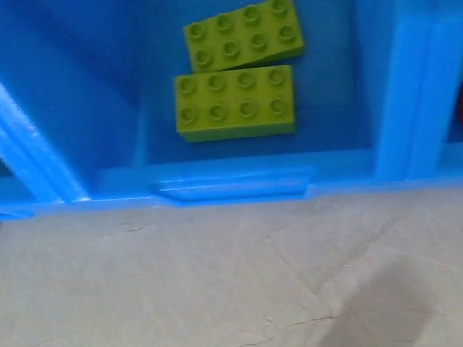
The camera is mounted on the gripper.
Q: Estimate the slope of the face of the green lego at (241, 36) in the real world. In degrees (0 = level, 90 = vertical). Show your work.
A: Normal (right, down, forward): x=-0.19, y=-0.21, z=-0.96
Up: x=-0.22, y=-0.21, z=-0.95
Result: 2 degrees
